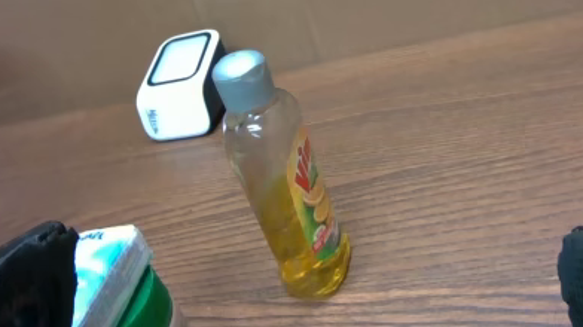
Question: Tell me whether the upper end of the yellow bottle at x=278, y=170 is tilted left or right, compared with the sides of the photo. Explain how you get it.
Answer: Ends: upper x=230, y=53; lower x=329, y=294
Result: left

